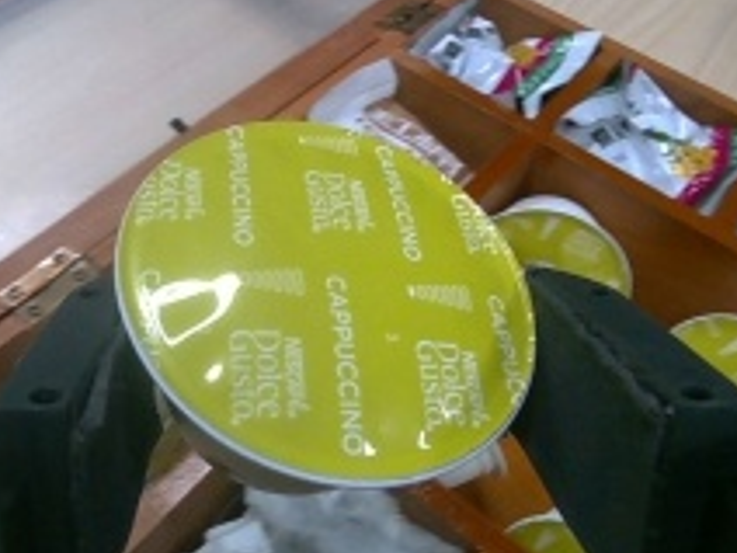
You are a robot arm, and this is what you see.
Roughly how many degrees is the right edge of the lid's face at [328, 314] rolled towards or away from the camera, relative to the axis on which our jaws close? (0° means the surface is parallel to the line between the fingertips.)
away by 8 degrees
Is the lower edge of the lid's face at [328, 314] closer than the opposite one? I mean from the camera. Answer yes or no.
yes
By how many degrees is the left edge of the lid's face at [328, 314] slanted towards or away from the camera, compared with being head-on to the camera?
towards by 14 degrees
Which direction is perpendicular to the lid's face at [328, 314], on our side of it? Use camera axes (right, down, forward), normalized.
[0.25, -0.55, -0.80]
